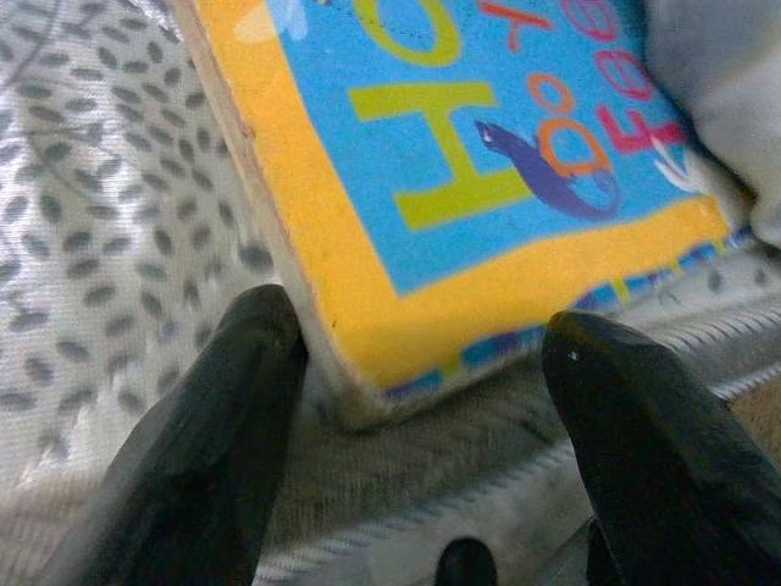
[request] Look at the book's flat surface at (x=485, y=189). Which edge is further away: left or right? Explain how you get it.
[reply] Normal (right, down, forward): [0.41, -0.30, -0.86]
Result: the right edge
